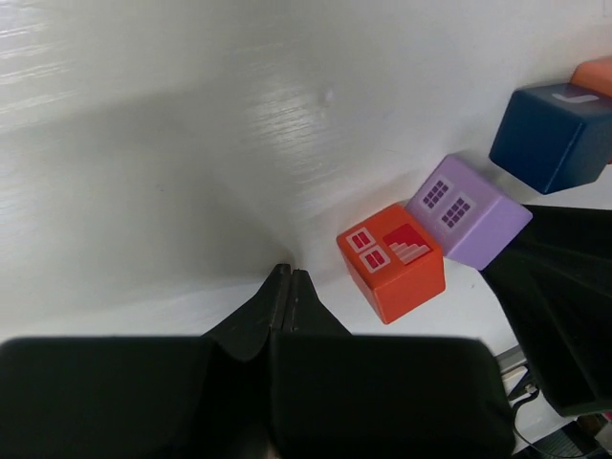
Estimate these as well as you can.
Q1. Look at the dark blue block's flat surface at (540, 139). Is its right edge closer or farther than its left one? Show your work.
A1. Normal (right, down, forward): [-0.90, 0.25, -0.37]
Result: closer

